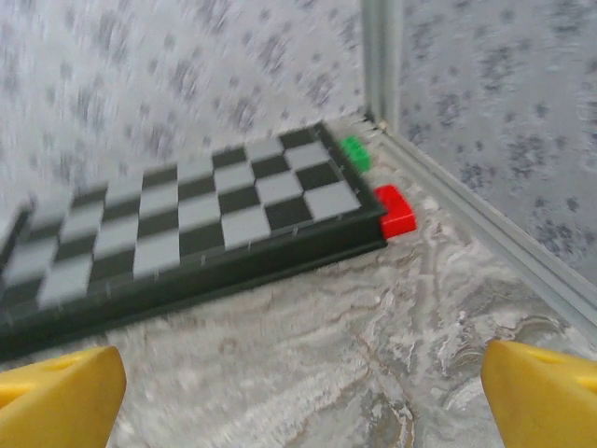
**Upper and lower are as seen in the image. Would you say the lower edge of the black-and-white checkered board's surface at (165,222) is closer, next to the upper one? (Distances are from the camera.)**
yes

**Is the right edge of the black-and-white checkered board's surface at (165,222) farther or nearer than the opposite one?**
nearer

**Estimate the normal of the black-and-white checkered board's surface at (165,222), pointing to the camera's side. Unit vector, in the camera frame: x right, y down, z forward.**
x=-0.16, y=-0.72, z=-0.68

